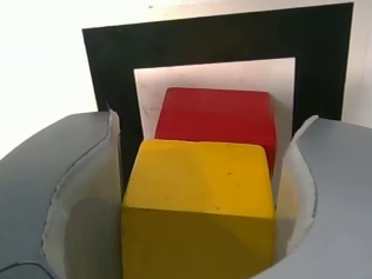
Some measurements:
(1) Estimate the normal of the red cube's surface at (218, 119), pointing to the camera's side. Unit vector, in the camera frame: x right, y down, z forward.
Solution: (0.00, -0.85, -0.52)
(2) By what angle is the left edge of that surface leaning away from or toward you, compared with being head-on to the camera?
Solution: 3° toward.
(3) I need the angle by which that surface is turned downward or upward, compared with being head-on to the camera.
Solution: 61° up.
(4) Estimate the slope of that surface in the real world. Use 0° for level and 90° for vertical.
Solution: 89°.
